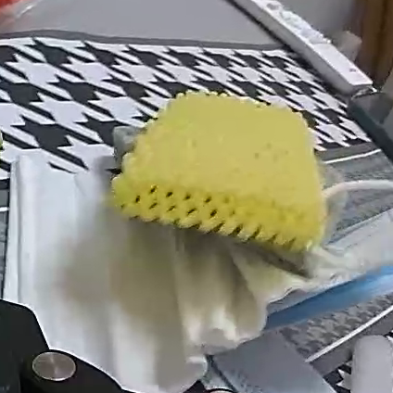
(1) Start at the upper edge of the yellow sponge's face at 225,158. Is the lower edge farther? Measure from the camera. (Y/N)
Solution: N
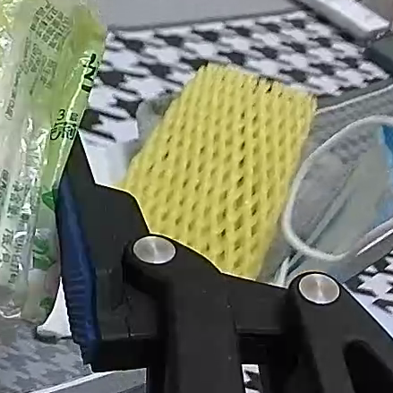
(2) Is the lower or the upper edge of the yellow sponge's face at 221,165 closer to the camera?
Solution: Lower.
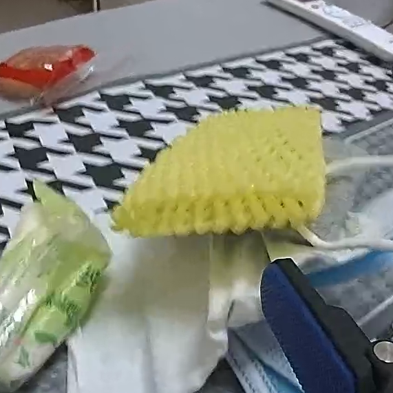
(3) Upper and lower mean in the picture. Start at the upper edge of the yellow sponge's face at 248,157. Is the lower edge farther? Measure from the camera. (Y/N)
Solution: N
